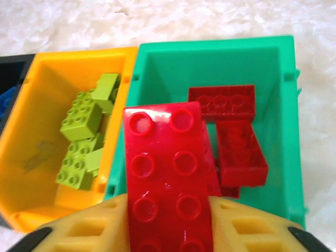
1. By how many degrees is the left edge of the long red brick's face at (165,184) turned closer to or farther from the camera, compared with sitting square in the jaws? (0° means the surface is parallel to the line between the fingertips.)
2 degrees farther
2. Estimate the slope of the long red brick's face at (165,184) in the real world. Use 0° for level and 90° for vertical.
21 degrees
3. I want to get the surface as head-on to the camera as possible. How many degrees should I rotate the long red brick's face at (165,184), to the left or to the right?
turn it 3 degrees right
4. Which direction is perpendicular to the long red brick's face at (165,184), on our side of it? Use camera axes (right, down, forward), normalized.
(-0.04, -0.07, -1.00)
